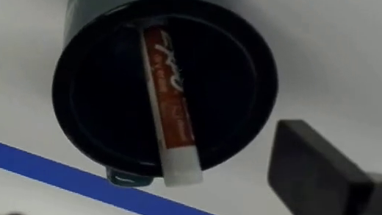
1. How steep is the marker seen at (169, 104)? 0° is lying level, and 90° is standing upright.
49 deg
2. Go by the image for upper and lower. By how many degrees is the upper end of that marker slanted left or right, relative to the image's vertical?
left by 11 deg
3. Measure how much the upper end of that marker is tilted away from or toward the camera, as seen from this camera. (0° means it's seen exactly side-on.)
away by 12 deg
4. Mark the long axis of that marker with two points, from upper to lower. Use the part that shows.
(153, 26) and (184, 185)
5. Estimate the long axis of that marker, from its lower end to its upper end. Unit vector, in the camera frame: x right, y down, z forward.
x=-0.18, y=-0.96, z=0.20
